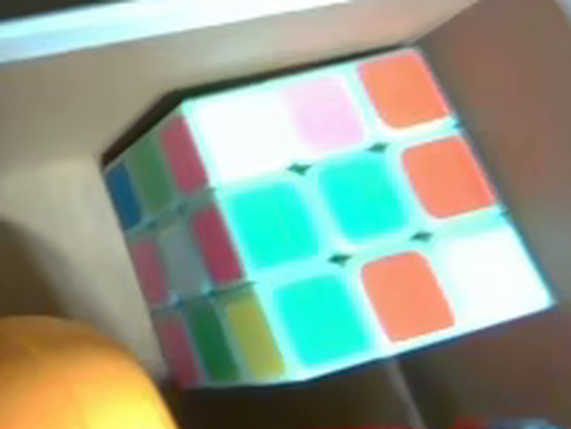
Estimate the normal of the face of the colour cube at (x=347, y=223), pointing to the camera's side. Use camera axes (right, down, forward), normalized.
(0.44, -0.22, -0.87)
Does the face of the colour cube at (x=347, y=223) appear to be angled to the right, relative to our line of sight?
yep
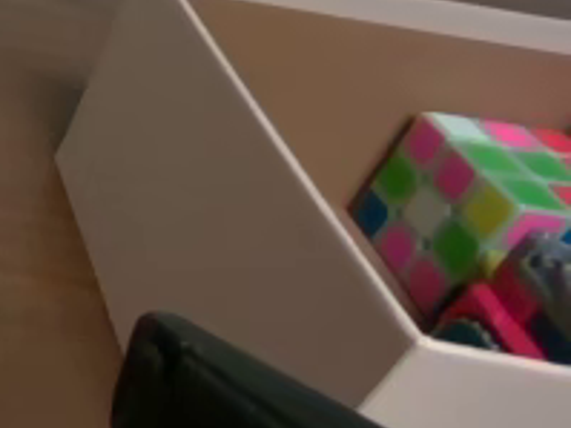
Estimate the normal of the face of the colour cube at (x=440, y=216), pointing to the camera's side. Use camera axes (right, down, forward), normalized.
(-0.83, -0.13, -0.54)
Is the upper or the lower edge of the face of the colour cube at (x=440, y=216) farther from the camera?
upper
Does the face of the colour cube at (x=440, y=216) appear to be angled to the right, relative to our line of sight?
nope
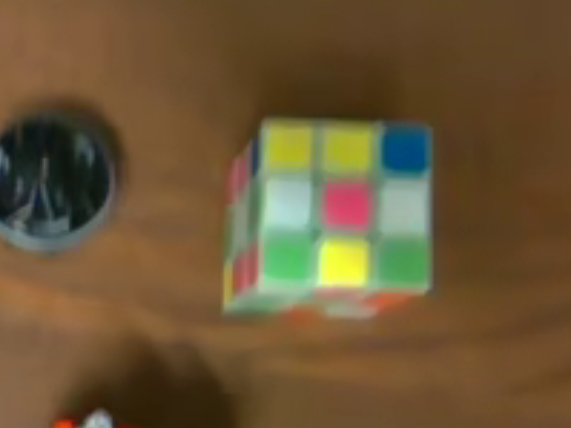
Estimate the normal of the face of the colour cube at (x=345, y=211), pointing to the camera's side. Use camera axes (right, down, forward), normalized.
(0.26, -0.24, -0.94)
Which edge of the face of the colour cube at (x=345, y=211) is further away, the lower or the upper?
upper
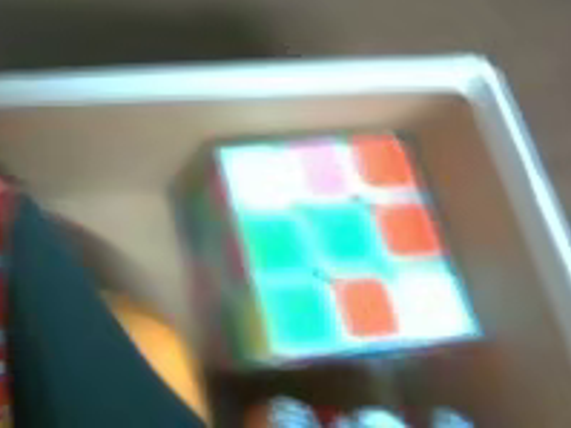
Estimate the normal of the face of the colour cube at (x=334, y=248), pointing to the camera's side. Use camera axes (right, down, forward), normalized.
(0.34, -0.28, -0.90)
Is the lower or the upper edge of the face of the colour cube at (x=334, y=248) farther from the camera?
upper
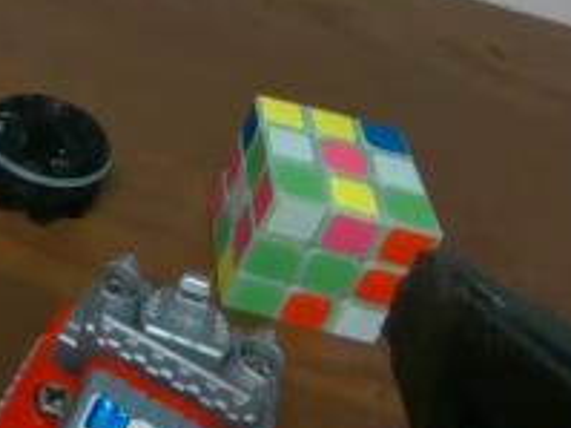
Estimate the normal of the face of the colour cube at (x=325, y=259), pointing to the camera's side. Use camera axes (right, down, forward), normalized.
(0.11, 0.70, -0.70)
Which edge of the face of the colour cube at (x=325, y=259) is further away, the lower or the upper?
lower
